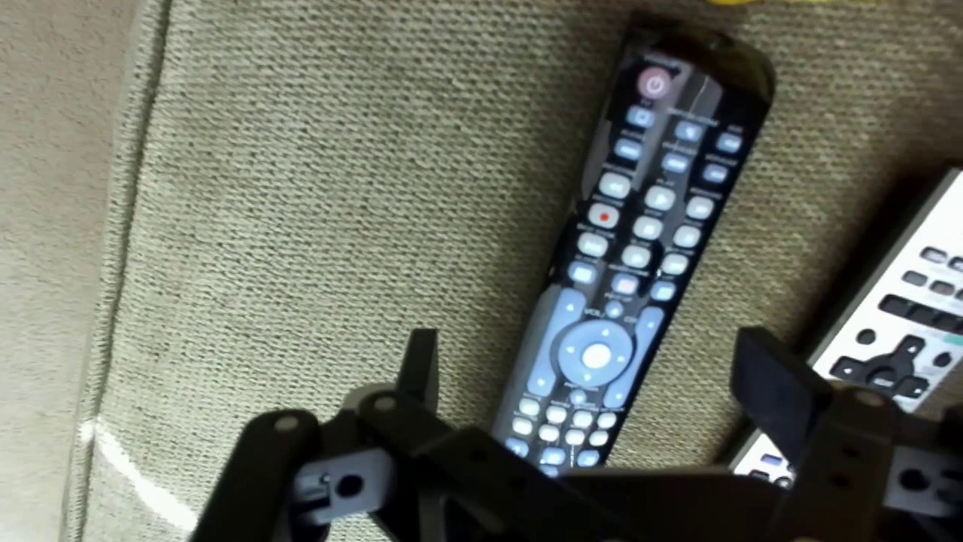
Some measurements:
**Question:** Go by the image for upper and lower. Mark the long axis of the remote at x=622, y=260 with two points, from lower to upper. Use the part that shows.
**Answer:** x=537, y=469 and x=716, y=31

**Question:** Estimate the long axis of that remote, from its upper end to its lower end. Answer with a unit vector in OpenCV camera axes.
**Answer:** [-0.27, 0.89, 0.37]

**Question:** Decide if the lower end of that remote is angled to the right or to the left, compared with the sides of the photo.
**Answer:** left

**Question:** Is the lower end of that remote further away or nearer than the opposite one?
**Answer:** further away

